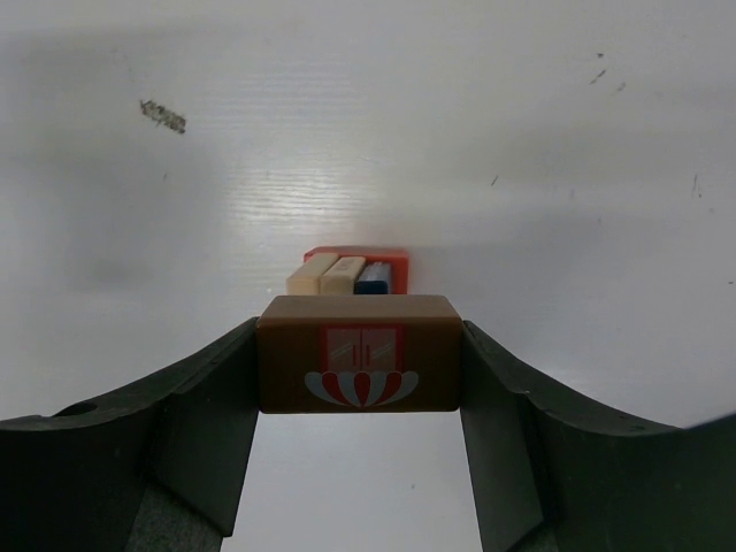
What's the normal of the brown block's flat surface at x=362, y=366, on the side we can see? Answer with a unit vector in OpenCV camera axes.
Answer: [0.01, 0.21, -0.98]
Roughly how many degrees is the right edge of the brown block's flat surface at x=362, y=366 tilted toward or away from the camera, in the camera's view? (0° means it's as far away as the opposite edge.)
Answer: 0°
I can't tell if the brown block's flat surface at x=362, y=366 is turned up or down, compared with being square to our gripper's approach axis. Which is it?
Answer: Up
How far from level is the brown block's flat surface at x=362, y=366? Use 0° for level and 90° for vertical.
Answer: 6°
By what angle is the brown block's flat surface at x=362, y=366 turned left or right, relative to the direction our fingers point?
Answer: 3° right
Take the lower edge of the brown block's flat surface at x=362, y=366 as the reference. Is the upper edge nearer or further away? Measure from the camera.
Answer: Nearer
